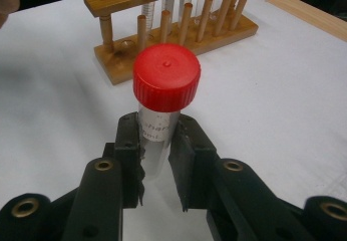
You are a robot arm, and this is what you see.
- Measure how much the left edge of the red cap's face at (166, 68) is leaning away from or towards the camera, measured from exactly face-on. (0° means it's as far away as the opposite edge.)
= 10° towards
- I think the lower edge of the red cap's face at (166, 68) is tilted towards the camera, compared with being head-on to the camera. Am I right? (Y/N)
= Y
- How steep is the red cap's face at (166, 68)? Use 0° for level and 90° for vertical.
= 6°
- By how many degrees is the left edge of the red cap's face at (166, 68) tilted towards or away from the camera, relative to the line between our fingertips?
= 0°
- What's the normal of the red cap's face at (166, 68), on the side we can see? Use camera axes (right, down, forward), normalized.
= [0.16, -0.49, -0.86]
